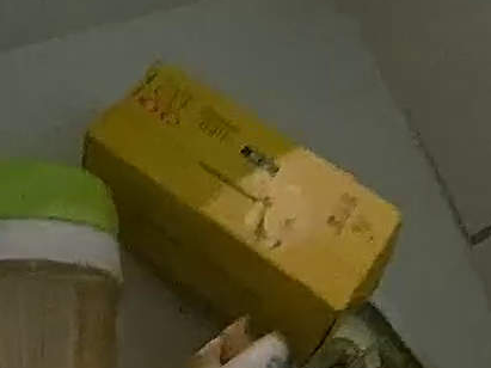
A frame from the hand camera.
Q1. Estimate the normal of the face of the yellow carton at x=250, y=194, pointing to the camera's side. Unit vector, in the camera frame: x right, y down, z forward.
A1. (0.18, -0.54, -0.82)

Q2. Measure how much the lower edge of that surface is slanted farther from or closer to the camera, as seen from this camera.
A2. Closer to the camera by 33°

